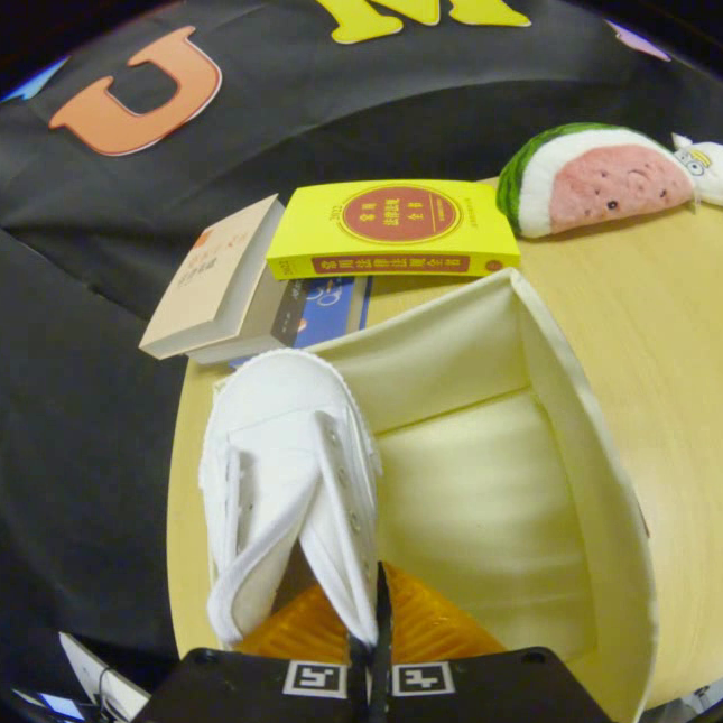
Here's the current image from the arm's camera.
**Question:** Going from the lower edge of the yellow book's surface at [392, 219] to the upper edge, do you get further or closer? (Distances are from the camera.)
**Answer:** Further

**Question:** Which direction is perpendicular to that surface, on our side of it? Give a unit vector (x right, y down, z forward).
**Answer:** (-0.12, -0.47, -0.87)

